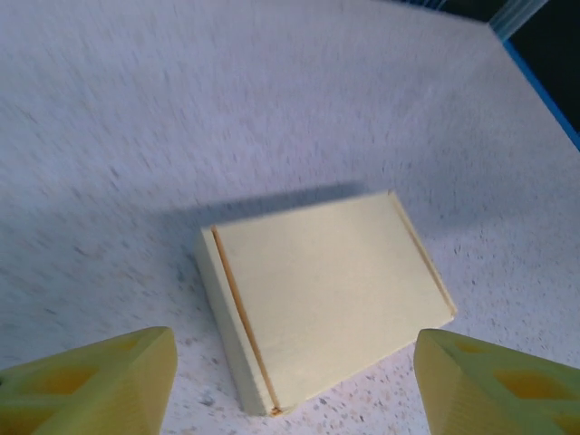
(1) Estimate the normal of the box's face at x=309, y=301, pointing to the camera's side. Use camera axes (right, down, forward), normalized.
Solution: (0.40, -0.44, -0.81)
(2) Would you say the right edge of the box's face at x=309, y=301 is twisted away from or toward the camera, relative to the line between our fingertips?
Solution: Away.
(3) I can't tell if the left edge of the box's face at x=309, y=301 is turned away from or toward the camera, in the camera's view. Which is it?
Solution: Toward.
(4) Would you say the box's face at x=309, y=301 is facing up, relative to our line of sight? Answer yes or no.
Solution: Yes.
